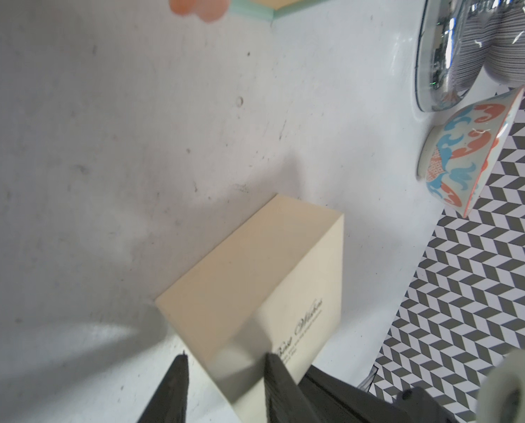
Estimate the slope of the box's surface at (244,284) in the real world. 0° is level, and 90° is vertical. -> 85 deg.
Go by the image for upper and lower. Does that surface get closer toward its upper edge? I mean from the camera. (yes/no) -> No.
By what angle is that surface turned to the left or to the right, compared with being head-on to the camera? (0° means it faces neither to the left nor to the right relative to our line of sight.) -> 8 deg left.
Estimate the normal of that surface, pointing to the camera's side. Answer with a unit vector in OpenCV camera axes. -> x=-0.08, y=-0.73, z=-0.67
